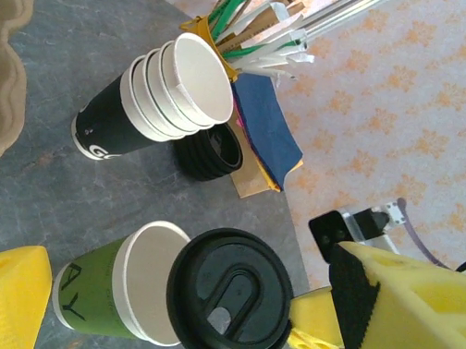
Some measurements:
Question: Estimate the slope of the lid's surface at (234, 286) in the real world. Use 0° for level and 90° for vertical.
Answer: 30°

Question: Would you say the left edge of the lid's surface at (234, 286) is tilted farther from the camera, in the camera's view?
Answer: No

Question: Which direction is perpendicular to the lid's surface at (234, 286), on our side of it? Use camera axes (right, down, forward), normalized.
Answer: (0.44, -0.37, -0.82)

